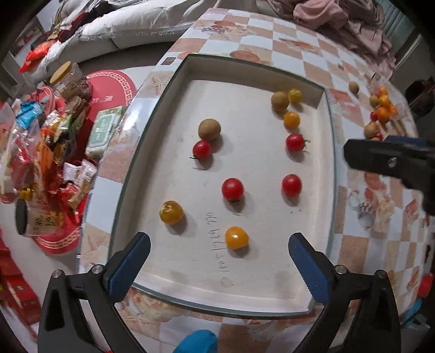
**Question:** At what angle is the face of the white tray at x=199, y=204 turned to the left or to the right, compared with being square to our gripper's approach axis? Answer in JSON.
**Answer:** {"direction": "right", "degrees": 1}

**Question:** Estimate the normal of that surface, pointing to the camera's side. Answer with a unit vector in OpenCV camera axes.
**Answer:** x=0.02, y=-0.28, z=-0.96

